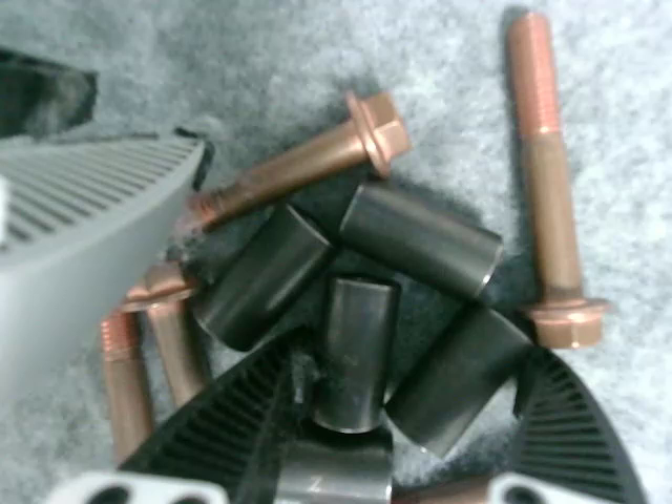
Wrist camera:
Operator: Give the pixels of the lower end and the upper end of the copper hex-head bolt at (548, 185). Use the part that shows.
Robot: (569, 347) and (525, 14)
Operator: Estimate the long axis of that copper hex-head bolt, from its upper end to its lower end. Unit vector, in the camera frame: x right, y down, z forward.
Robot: [0.14, 0.99, 0.02]
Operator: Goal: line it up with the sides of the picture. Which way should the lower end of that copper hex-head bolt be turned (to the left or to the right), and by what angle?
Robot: turn it left by 7 degrees
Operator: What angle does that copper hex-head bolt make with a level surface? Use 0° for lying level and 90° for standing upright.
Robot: 2 degrees
